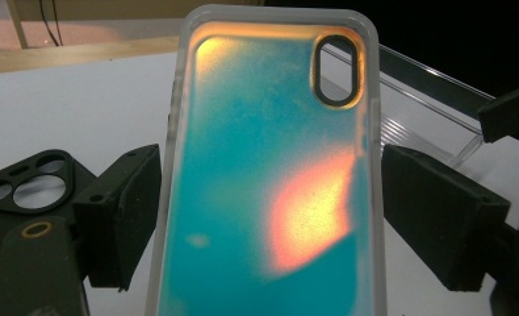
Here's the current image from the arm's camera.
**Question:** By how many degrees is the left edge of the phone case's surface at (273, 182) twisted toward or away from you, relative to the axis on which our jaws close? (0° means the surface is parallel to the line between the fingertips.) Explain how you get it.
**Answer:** Normal (right, down, forward): (0.05, -0.16, -0.99)
Line between the fingertips: (1.00, 0.00, 0.07)
Result: 1° away from me

